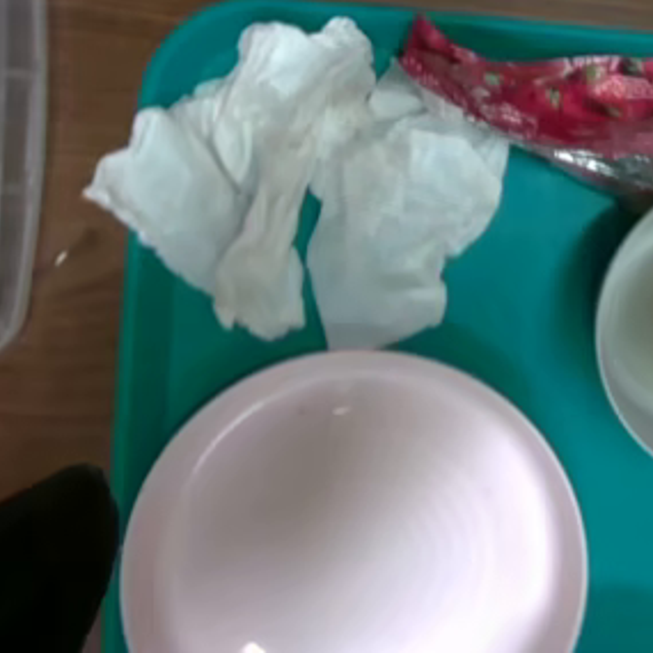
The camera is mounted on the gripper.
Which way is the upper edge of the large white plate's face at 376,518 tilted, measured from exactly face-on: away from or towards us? Towards us
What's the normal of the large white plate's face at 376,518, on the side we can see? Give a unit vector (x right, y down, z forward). (-0.08, 0.16, -0.98)
